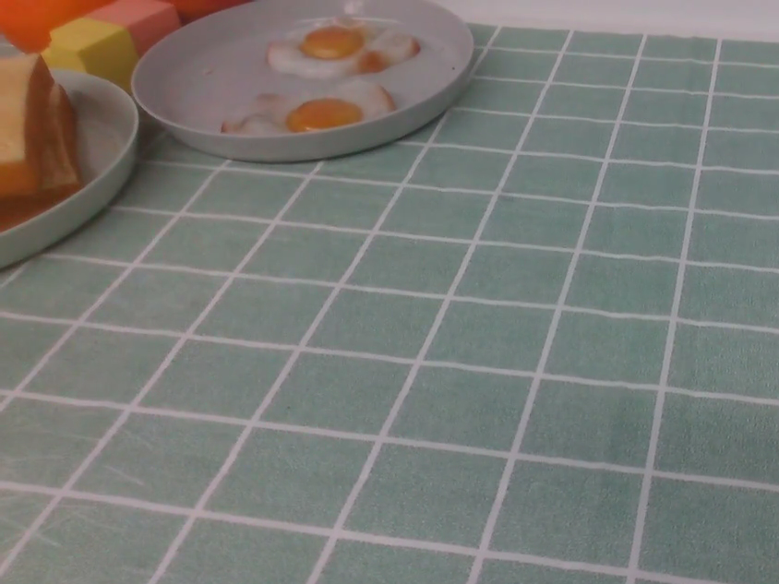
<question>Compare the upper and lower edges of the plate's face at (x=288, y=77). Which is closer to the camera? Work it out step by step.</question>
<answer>Normal (right, down, forward): (-0.20, -0.79, -0.58)
Result: Lower.</answer>
